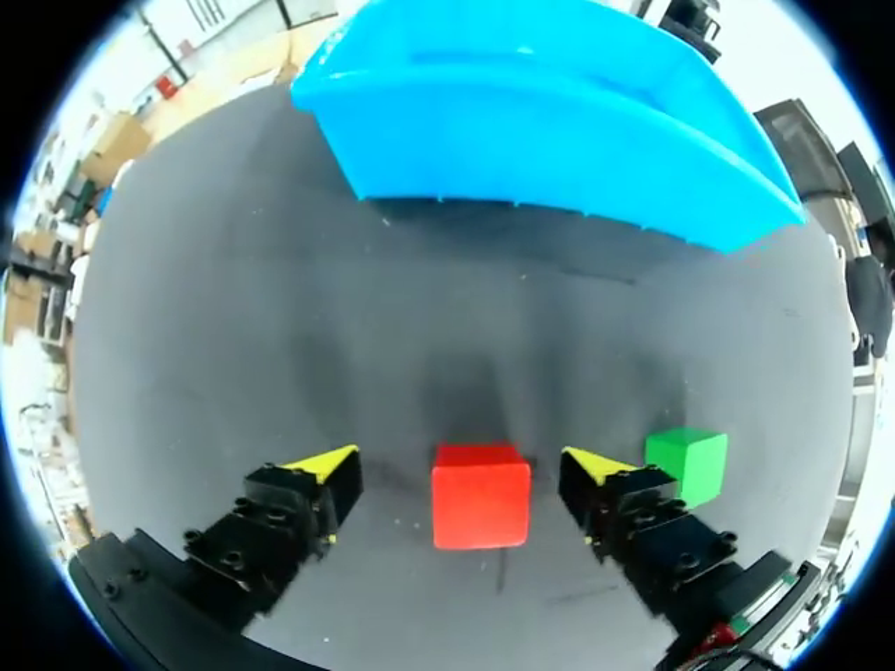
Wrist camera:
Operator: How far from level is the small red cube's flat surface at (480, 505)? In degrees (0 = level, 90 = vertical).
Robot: 2 degrees
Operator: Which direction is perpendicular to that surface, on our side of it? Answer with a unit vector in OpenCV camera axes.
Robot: (-0.02, -0.12, -0.99)
